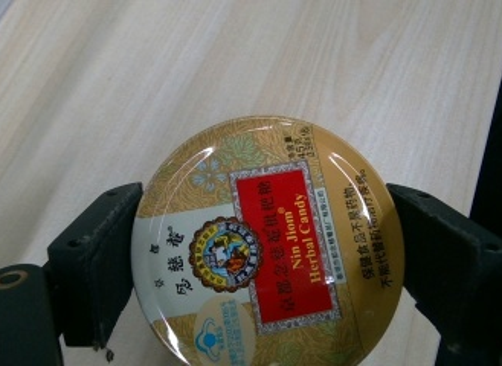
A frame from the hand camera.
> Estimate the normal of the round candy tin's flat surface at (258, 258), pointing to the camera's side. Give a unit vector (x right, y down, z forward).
[0.08, -0.10, -0.99]
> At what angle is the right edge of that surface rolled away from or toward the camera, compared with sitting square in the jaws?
Away by 2 degrees
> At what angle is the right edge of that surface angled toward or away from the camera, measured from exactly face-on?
Away by 6 degrees
